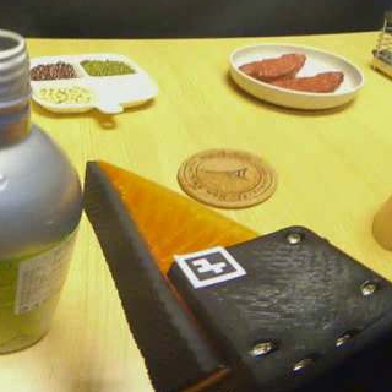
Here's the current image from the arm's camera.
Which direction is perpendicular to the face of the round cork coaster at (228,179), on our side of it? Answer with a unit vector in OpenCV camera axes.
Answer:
x=0.19, y=-0.69, z=-0.70
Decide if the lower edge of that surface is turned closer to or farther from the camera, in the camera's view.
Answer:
Closer to the camera
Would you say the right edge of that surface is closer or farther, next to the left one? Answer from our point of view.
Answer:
Farther
